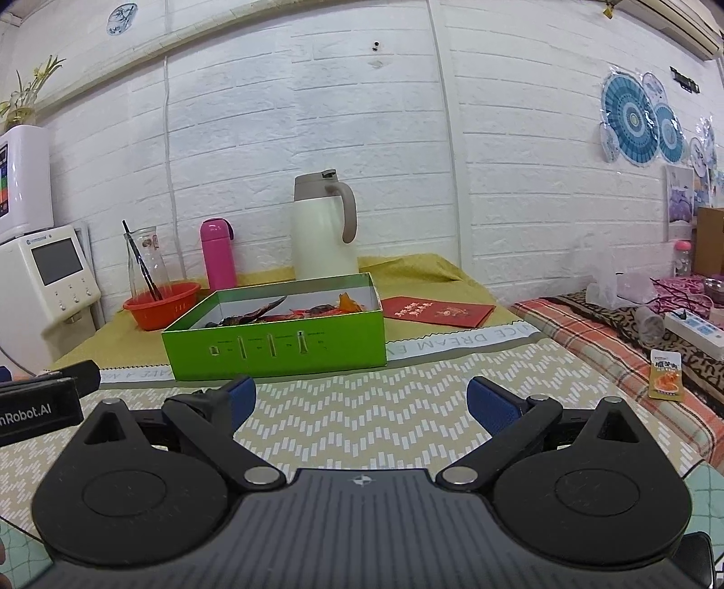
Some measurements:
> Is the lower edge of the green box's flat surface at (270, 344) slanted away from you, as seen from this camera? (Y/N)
Y
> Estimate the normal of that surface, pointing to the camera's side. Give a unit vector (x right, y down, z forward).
x=0.04, y=0.30, z=-0.95
